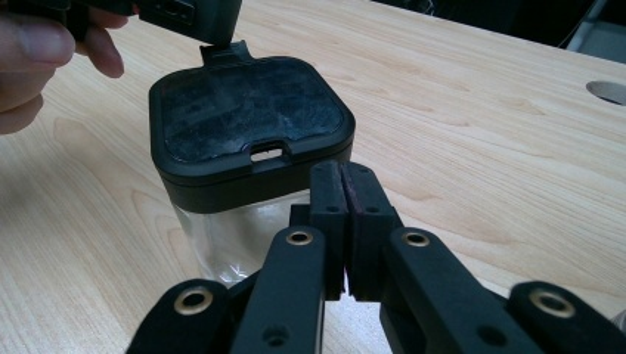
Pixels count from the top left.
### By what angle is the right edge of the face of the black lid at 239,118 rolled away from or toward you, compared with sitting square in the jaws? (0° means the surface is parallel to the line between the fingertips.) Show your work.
Normal (right, down, forward): [0.03, -0.68, -0.73]
Line between the fingertips: [1.00, 0.01, 0.01]
Result: 1 degree away

